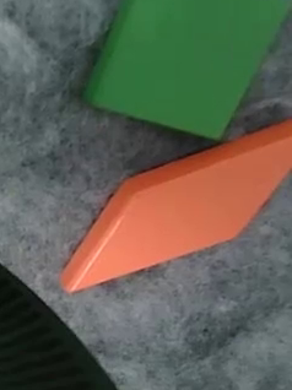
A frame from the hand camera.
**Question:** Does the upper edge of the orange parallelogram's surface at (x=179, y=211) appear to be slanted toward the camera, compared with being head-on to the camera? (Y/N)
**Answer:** Y

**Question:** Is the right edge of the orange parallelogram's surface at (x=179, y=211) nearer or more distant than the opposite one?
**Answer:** more distant

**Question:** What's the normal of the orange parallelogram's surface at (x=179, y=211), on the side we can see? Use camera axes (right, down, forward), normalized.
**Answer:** (0.39, 0.46, -0.80)

